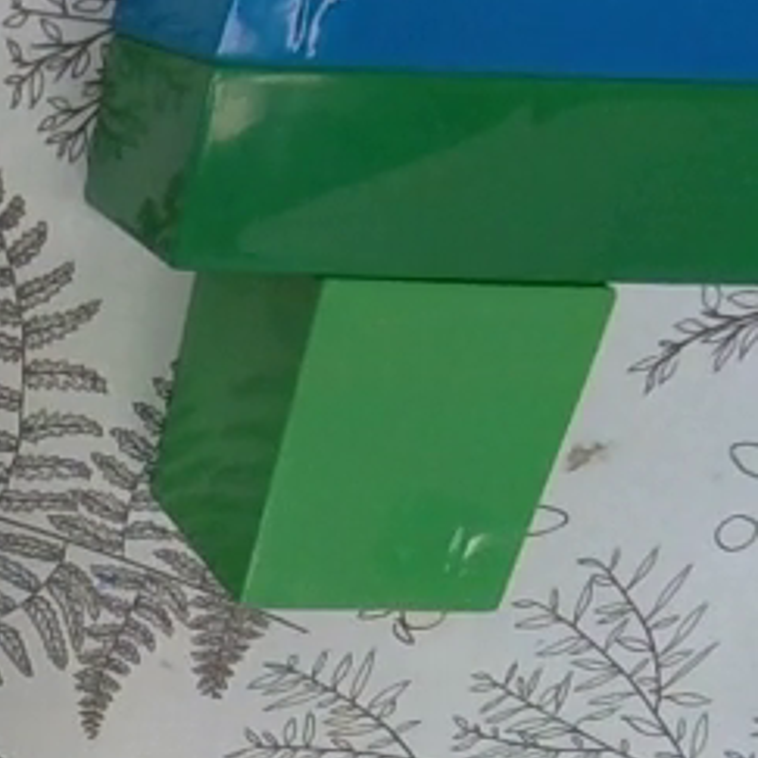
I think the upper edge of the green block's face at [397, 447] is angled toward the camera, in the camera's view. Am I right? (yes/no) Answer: yes
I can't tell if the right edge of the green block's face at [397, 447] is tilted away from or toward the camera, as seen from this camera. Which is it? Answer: away
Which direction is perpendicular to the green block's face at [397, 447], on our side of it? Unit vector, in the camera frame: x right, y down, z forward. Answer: x=0.43, y=0.35, z=-0.83
